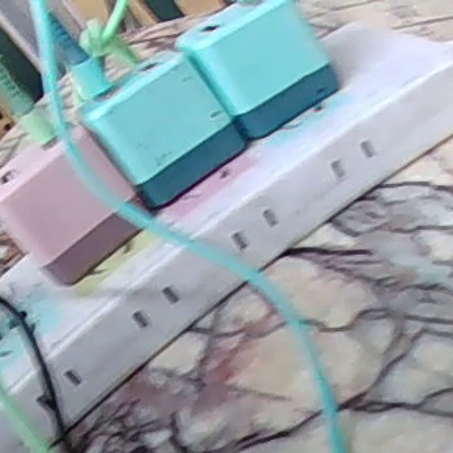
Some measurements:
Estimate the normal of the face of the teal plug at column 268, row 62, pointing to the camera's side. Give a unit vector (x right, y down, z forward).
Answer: x=0.38, y=0.27, z=-0.88
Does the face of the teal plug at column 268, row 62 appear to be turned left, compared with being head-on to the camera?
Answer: No.
